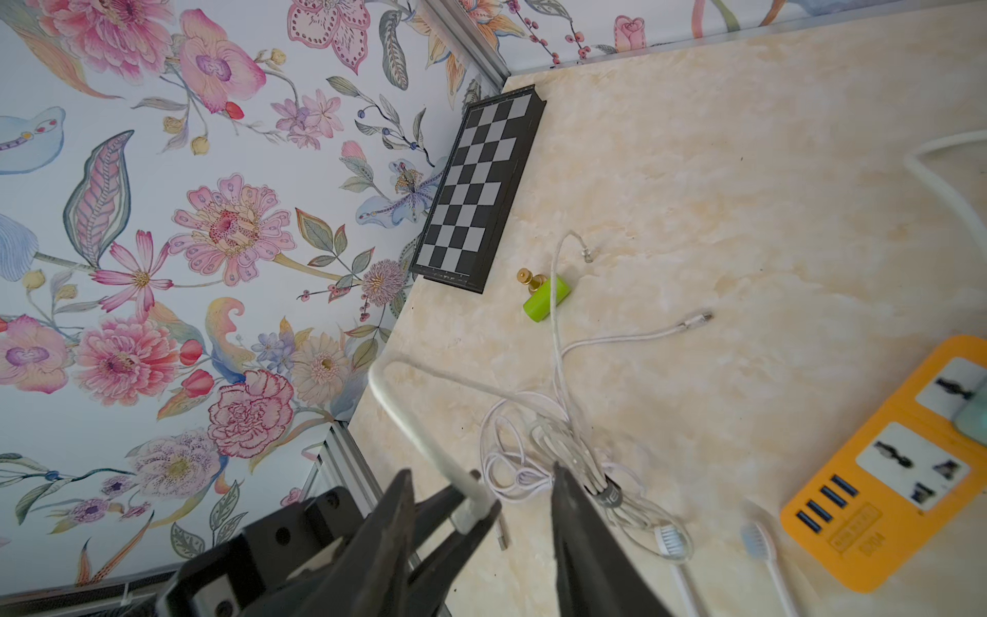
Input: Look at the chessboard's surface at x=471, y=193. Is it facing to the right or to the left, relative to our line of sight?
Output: left
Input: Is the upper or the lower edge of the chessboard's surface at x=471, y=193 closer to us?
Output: lower
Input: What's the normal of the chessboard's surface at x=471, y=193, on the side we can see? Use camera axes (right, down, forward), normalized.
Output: x=-0.61, y=-0.28, z=-0.74
